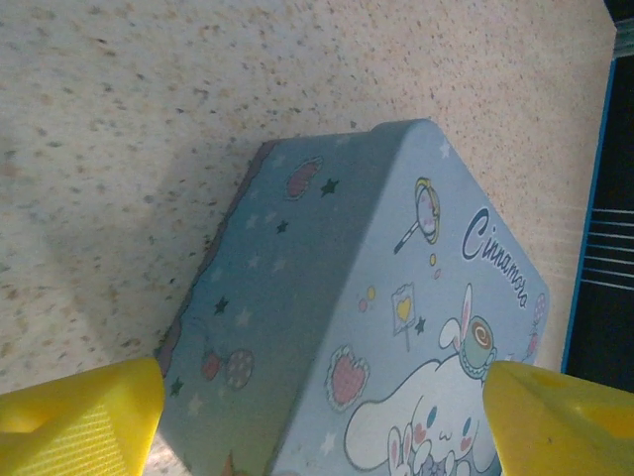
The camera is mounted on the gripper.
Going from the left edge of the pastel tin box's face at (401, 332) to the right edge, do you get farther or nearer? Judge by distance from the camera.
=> farther
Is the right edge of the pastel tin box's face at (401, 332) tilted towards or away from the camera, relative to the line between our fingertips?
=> away
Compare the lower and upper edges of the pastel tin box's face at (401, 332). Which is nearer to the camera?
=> upper
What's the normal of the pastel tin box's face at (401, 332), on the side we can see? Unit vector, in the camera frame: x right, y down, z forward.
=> x=0.67, y=0.13, z=-0.73
